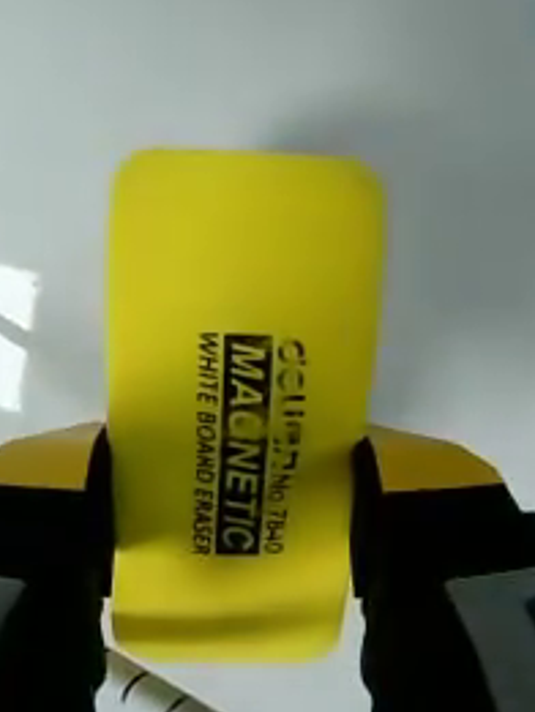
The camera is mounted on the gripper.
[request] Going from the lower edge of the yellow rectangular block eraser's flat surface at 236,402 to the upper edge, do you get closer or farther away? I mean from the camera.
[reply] Closer.
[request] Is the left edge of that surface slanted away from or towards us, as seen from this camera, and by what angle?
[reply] 3° towards.
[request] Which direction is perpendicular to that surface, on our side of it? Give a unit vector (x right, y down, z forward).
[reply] (0.10, 0.23, -0.97)
